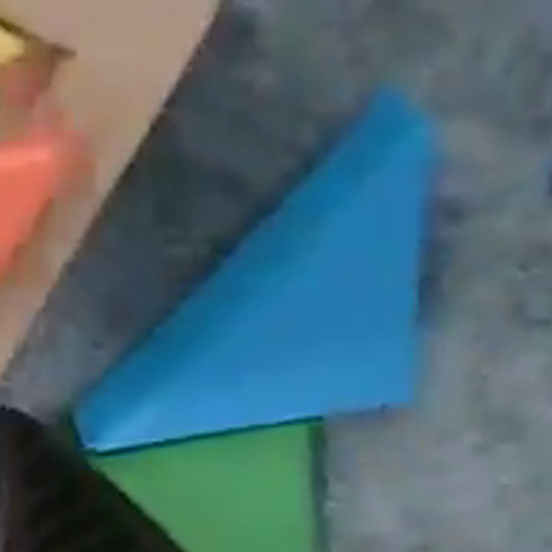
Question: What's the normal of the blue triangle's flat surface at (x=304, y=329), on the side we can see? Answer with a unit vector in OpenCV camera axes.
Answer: (0.25, 0.47, -0.85)

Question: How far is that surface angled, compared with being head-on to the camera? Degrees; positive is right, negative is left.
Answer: 18

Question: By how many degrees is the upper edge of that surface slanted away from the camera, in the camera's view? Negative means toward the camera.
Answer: -32

